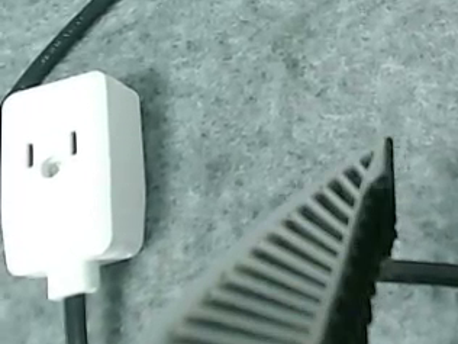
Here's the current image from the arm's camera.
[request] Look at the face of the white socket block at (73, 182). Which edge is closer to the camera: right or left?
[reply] The right edge
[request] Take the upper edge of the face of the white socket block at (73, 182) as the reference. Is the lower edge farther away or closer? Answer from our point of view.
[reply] Closer
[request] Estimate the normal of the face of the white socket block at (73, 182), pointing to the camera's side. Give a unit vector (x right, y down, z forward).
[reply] (-0.37, -0.18, -0.91)
